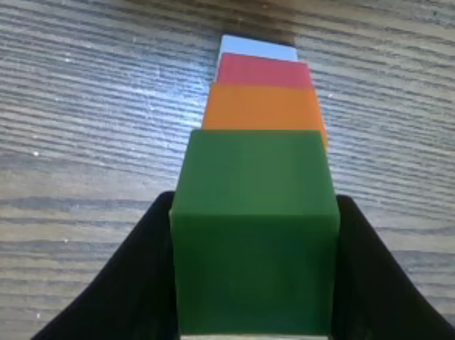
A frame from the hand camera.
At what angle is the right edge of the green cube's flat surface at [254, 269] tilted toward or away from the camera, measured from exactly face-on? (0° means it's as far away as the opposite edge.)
0 degrees.
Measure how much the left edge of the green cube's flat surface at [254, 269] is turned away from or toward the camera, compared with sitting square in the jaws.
0 degrees.
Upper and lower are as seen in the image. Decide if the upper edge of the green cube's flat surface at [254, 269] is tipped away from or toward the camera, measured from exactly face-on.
Toward the camera.
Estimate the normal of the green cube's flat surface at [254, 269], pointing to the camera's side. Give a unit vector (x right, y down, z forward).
[-0.05, 0.41, -0.91]
